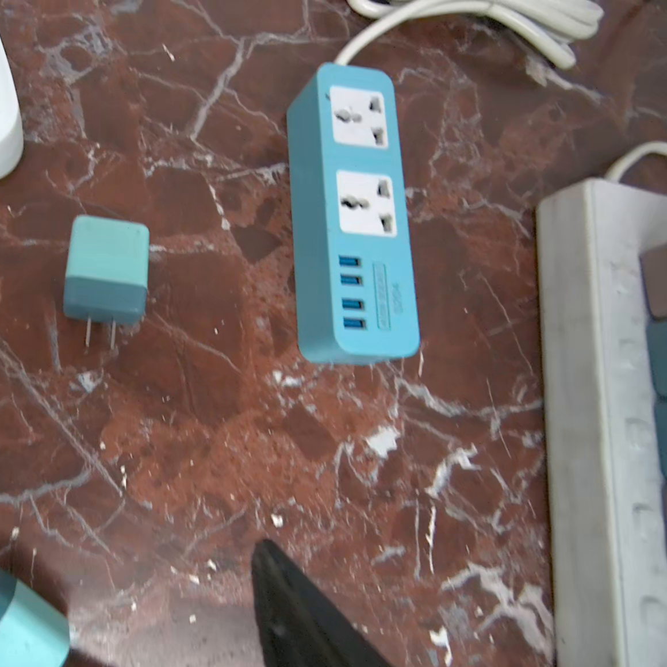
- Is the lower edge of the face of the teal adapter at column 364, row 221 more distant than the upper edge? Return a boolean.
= false
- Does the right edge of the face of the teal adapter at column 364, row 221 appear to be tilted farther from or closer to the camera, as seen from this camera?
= farther
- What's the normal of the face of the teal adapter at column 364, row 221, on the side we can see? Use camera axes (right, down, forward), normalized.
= [0.58, -0.19, -0.79]
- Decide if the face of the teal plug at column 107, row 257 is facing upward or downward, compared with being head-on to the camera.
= up
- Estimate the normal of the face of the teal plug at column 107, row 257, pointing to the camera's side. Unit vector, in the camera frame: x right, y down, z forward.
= [0.59, -0.25, -0.77]
